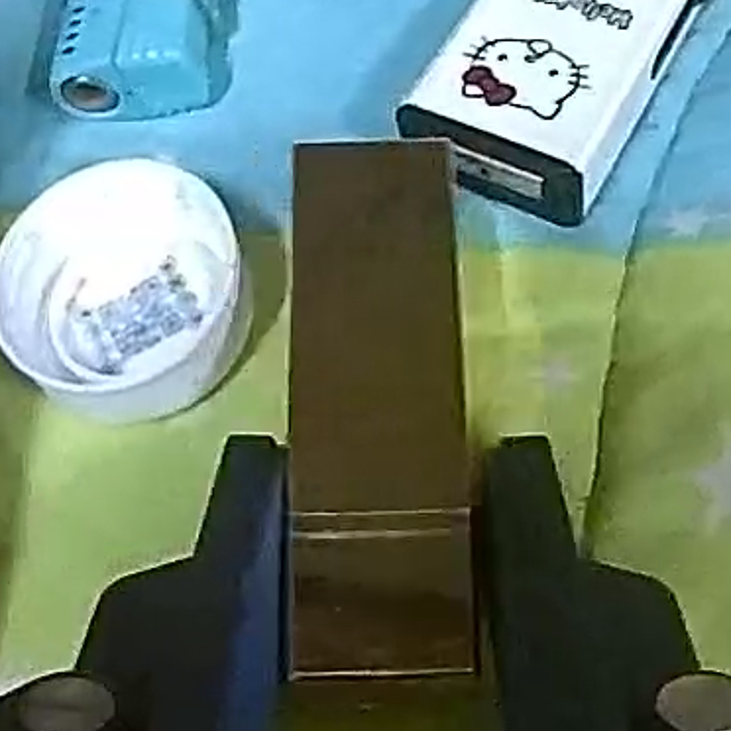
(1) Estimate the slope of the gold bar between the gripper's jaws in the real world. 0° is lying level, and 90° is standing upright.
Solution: 0°
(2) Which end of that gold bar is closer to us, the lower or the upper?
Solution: lower
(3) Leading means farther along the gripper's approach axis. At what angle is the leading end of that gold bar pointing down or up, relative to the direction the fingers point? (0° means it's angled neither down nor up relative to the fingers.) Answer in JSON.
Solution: {"direction": "up", "degrees": 40}
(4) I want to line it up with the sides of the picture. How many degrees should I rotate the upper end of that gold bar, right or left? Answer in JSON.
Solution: {"turn": "right", "degrees": 1}
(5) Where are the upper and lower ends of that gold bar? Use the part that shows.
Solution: x=375, y=140 and x=382, y=679
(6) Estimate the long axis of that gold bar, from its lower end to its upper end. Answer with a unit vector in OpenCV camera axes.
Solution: [0.00, -0.90, 0.43]
